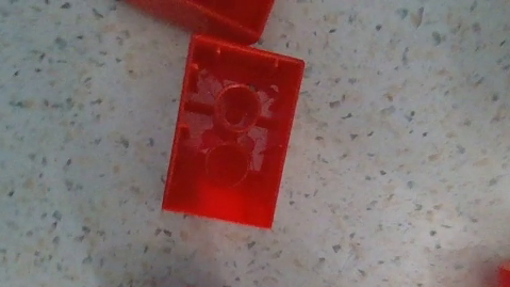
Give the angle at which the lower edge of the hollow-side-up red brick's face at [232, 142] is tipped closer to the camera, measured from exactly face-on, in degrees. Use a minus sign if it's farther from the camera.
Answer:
7
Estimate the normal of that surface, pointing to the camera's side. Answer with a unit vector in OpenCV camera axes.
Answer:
[0.11, -0.12, -0.99]
